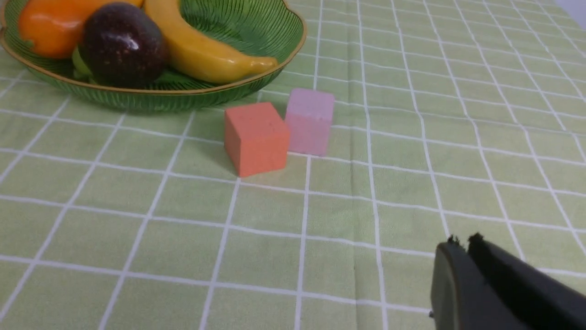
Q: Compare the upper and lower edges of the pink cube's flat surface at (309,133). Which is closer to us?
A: The upper edge
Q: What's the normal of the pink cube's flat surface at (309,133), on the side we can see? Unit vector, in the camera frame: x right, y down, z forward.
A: (-0.08, 0.64, -0.76)
